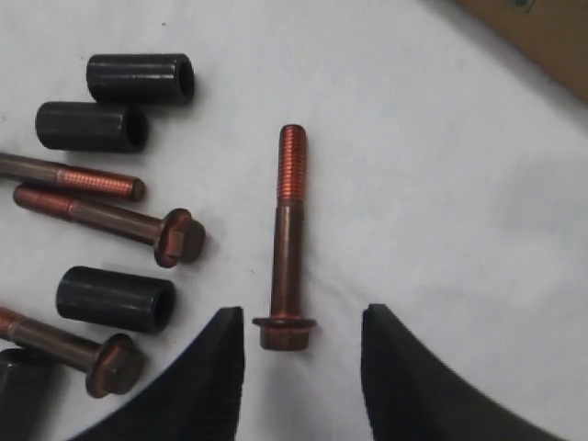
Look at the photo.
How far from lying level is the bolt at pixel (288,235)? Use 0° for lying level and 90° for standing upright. 4 deg
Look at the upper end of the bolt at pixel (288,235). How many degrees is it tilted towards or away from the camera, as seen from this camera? 8 deg away
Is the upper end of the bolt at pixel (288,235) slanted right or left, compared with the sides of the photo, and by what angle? 2 deg right
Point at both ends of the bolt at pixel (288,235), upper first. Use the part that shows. (292,125) and (283,350)
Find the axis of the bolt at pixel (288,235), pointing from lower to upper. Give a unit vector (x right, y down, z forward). (0.04, -0.98, 0.17)
